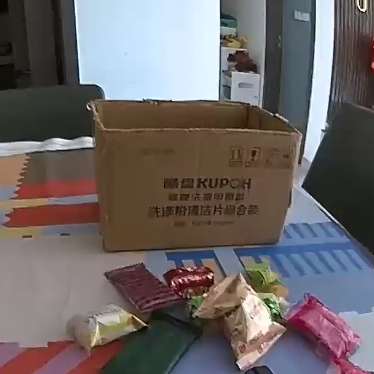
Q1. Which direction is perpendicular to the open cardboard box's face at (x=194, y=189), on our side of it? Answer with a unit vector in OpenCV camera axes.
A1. (0.24, 0.44, -0.87)

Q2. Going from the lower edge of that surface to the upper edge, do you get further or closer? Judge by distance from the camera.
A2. Closer.

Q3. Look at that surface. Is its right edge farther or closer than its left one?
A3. Farther.

